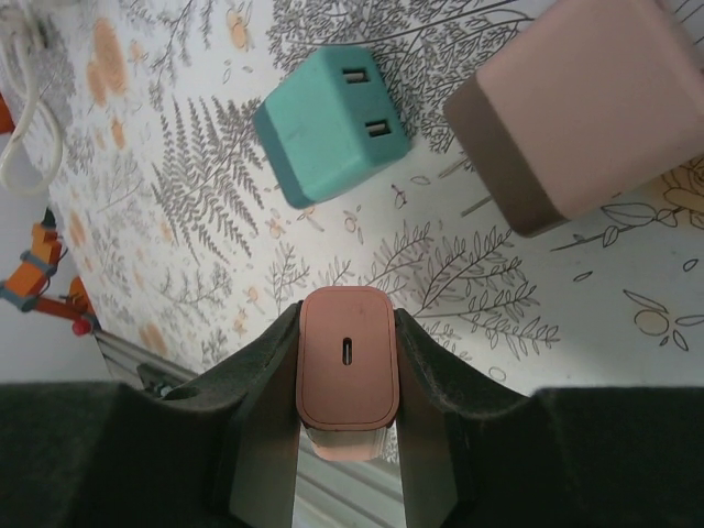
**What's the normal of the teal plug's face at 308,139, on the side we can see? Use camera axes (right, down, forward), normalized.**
[-0.64, 0.33, -0.69]

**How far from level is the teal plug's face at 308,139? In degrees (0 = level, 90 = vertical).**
4 degrees.

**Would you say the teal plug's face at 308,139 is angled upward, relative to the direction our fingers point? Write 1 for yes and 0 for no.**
1

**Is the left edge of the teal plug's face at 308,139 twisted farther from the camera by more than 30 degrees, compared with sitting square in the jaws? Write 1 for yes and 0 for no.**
1

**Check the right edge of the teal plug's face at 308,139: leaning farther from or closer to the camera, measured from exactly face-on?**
Closer to the camera.

